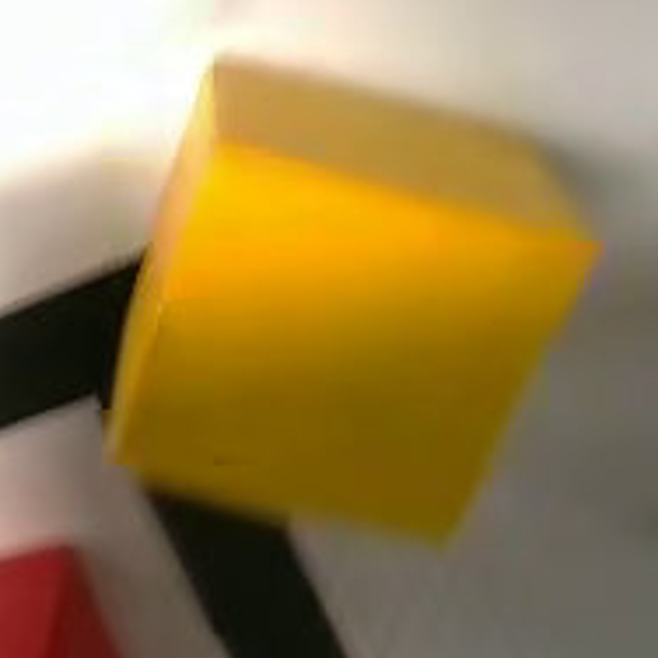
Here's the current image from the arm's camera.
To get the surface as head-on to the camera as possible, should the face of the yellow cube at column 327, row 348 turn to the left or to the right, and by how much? turn it left by 5°
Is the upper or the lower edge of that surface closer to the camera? upper
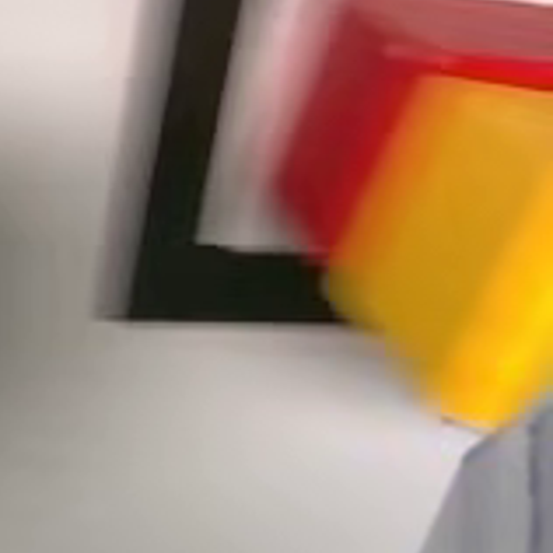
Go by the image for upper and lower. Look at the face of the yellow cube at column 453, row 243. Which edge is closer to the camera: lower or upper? lower
